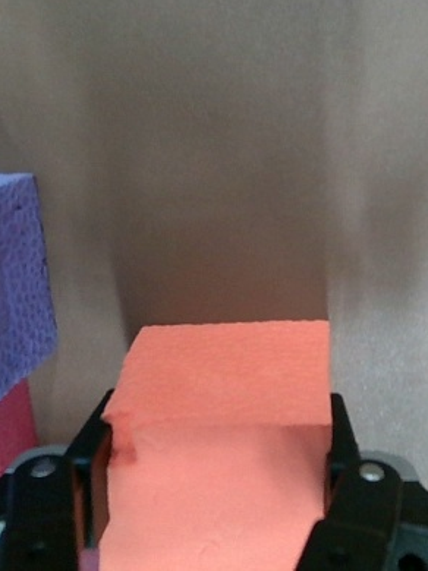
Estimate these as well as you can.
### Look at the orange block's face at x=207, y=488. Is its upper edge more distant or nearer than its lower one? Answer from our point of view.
Nearer.

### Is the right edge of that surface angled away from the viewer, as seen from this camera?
No.

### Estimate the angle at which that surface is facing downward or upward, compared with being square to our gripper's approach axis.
4° downward.

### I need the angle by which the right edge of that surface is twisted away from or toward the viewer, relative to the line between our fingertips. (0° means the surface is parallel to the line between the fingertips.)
3° toward the viewer.

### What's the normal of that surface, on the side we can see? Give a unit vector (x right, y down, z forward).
(-0.14, 0.27, -0.95)

